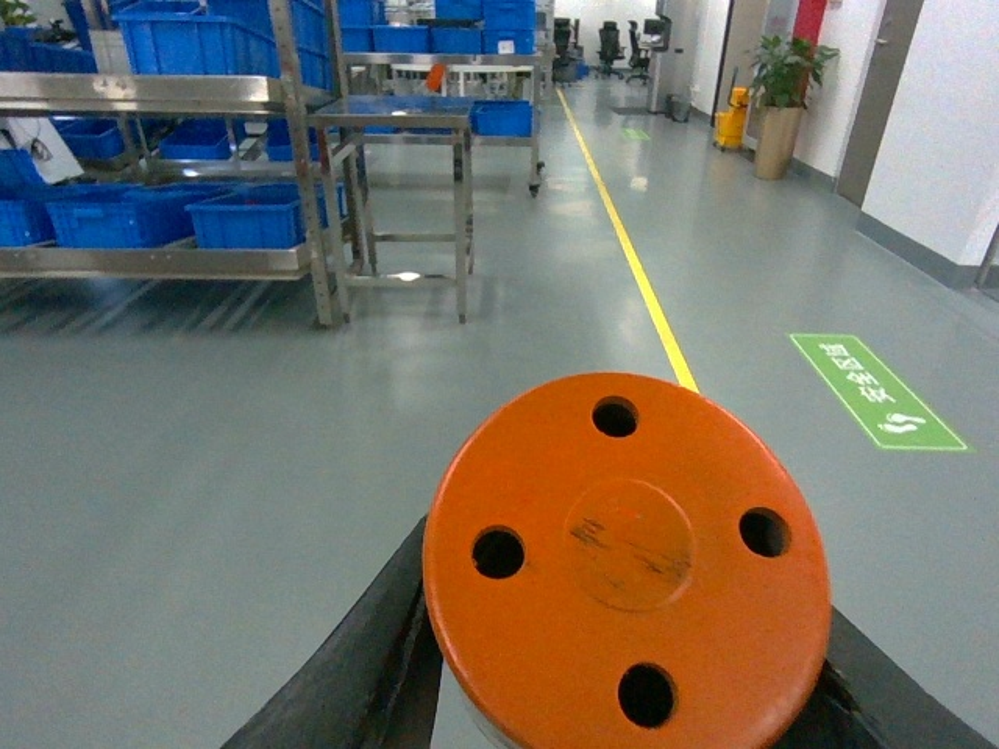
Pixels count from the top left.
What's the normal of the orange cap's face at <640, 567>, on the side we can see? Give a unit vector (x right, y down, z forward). x=-0.03, y=-0.33, z=-0.94
